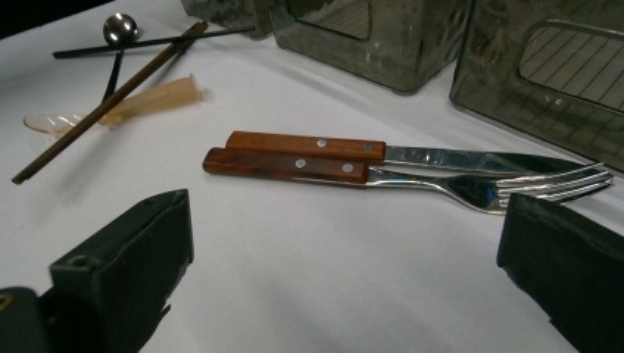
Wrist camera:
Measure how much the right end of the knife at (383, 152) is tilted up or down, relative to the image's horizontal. 5° down
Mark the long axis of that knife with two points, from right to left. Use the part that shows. (579, 170) and (226, 138)
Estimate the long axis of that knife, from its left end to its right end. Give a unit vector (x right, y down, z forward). (0.97, 0.11, -0.20)
